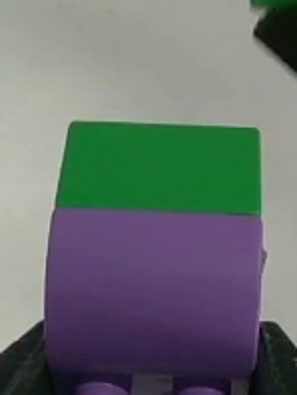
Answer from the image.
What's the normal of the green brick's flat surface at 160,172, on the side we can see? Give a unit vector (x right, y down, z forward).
[-0.02, -0.64, -0.77]
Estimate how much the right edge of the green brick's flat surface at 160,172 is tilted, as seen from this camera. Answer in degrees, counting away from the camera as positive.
-1
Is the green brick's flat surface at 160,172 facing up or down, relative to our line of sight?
up
